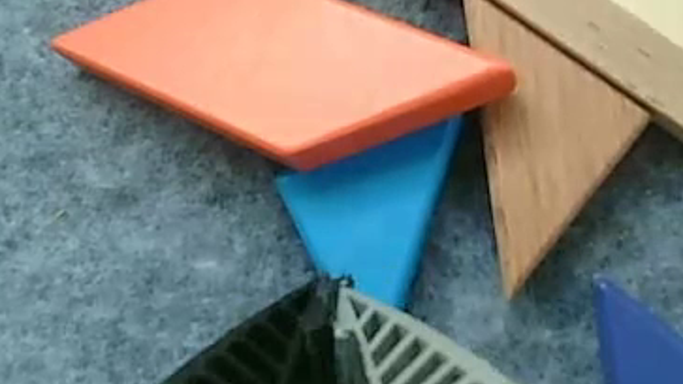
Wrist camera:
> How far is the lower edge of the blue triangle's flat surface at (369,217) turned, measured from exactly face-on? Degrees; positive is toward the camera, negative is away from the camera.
3
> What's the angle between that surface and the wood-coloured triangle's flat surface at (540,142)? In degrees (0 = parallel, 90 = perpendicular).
2°
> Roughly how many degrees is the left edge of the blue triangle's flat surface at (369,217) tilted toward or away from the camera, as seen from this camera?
away from the camera by 12°
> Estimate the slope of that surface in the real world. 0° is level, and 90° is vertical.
3°
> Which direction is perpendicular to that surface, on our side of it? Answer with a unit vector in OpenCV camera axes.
(-0.24, -0.08, -0.97)
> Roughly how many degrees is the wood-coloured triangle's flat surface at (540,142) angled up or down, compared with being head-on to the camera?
up by 7°
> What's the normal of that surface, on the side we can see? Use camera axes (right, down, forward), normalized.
(-0.21, -0.07, -0.98)
